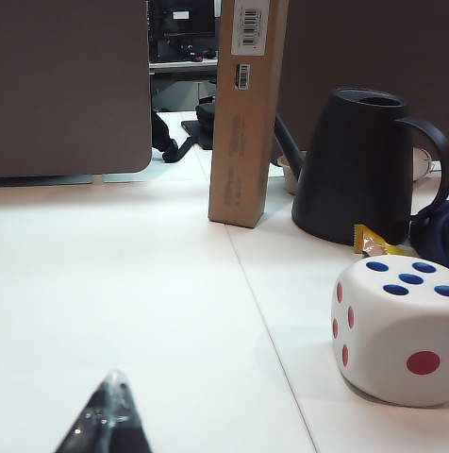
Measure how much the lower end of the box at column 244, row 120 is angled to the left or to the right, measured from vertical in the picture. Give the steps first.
Ends: lower column 233, row 225; upper column 256, row 0
Result: To the left by 6°

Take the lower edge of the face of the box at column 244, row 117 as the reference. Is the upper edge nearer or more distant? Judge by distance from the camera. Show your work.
Normal (right, down, forward): (-0.31, 0.38, -0.87)
Result: Nearer

